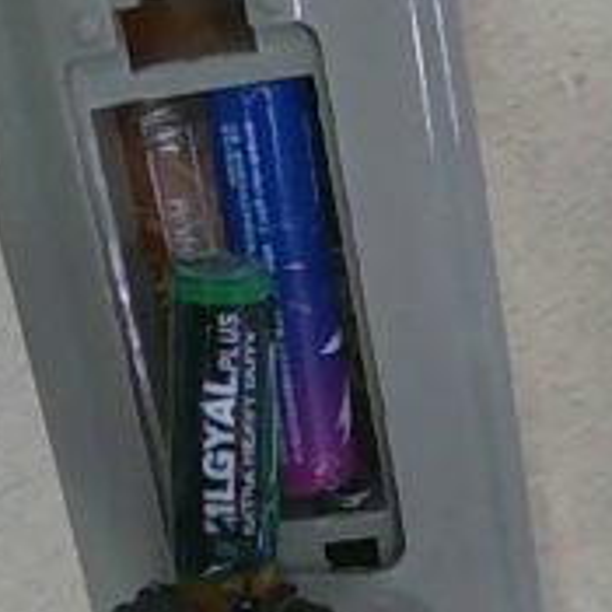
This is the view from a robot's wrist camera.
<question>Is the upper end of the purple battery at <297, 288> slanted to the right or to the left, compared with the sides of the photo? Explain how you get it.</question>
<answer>Ends: upper <258, 82>; lower <337, 493>
Result: To the left</answer>
